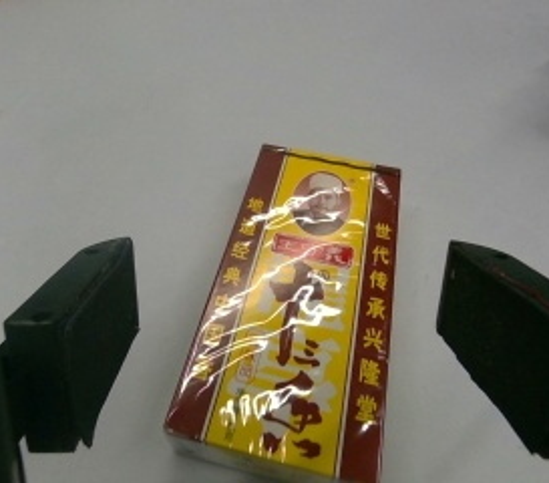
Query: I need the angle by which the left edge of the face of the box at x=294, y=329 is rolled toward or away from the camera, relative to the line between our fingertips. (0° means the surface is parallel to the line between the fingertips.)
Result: 1° toward
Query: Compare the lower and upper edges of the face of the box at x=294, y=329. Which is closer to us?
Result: lower
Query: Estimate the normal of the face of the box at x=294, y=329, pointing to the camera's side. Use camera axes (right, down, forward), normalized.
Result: (0.07, -0.58, -0.81)
